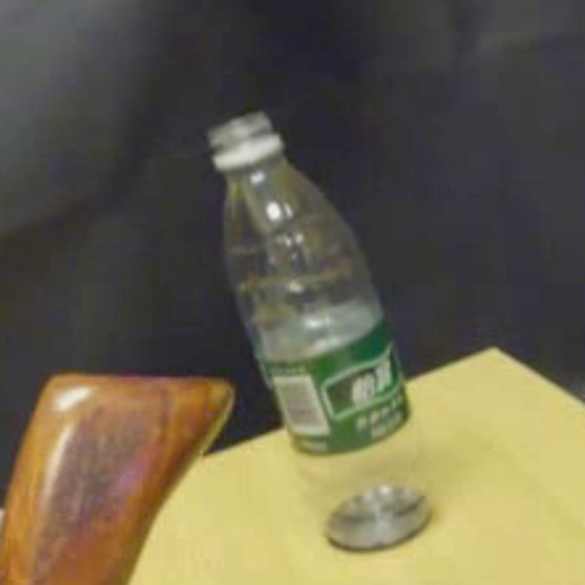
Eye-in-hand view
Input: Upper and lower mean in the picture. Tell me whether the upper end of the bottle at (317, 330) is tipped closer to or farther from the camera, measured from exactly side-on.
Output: Closer.
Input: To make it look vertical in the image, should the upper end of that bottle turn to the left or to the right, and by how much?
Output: Turn it 18° right.
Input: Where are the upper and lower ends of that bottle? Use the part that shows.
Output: (238, 117) and (378, 548)
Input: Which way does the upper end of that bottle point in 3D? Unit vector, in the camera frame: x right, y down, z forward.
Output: [-0.28, -0.95, -0.15]
